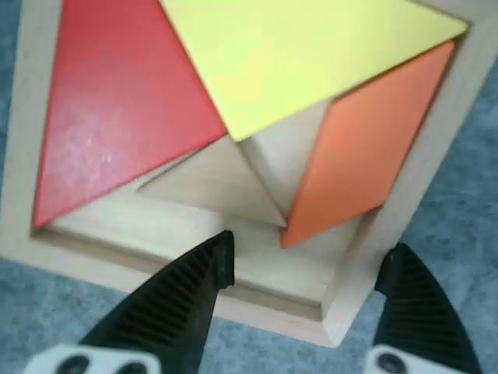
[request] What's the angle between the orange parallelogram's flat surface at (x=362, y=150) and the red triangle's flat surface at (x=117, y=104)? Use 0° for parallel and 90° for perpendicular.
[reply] 1°
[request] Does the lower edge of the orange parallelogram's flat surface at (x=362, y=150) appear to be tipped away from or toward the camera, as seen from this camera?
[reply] Away from the camera
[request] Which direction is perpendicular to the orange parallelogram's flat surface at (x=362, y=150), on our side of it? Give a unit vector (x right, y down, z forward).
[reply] (-0.04, 0.33, -0.94)
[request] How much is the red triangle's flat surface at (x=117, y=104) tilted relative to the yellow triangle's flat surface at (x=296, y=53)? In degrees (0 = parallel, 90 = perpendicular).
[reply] 3°
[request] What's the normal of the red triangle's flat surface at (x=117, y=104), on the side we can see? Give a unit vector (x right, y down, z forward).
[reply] (-0.06, 0.32, -0.95)
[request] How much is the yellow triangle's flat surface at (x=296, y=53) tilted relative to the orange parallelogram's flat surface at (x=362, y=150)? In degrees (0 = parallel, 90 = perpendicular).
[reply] 1°
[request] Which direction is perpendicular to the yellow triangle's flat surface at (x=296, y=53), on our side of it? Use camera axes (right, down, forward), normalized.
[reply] (-0.01, 0.33, -0.94)
